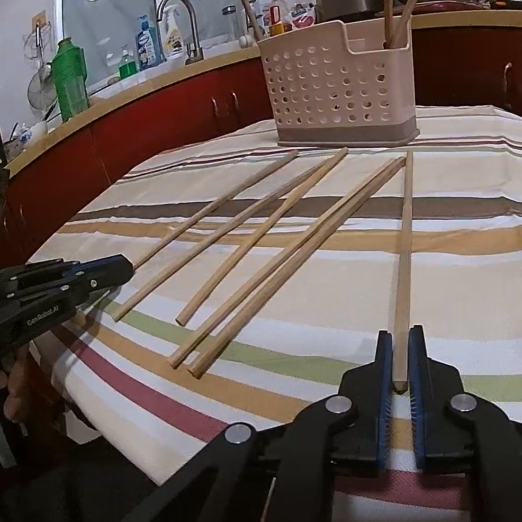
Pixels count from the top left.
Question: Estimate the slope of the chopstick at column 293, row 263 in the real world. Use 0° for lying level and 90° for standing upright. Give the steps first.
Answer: Ends: upper column 403, row 158; lower column 193, row 375
Axis, lower to upper (right, down, forward): (0.66, -0.61, 0.44)
Up: (-0.33, -0.78, -0.53)
Result: 1°

